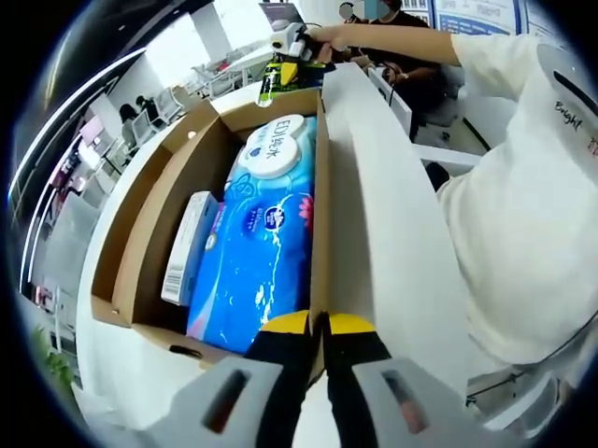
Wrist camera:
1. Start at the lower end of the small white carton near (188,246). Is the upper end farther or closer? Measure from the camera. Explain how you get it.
Ends: upper (208,191); lower (174,304)
Axis, lower to upper (right, down, forward): x=0.09, y=-0.86, z=0.51
Result: Farther.
